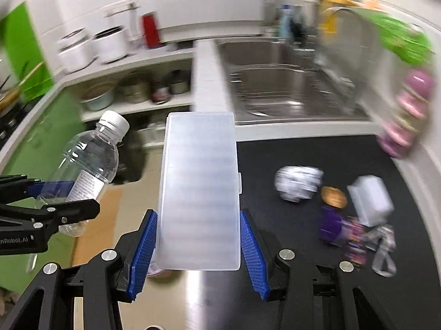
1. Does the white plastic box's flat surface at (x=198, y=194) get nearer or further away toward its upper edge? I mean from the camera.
further away
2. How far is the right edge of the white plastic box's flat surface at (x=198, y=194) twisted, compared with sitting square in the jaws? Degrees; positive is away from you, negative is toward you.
-2
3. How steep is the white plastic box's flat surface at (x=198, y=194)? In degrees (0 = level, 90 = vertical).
21 deg
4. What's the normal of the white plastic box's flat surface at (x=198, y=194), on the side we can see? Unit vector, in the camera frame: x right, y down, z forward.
(0.06, -0.36, -0.93)
